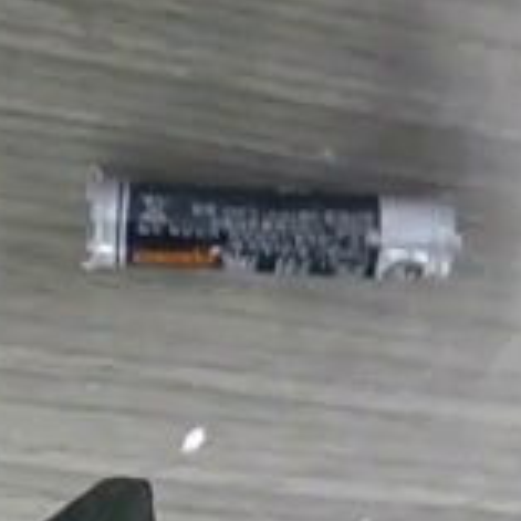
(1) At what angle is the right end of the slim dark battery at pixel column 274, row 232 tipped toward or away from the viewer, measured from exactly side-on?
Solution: 4 deg away
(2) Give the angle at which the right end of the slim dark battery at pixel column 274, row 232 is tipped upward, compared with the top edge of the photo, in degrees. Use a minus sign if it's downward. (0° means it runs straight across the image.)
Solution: -2
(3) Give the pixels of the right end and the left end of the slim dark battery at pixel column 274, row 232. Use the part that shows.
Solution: column 456, row 239 and column 89, row 225
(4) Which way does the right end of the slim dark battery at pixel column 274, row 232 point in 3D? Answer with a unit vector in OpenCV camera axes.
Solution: x=1.00, y=0.03, z=0.06
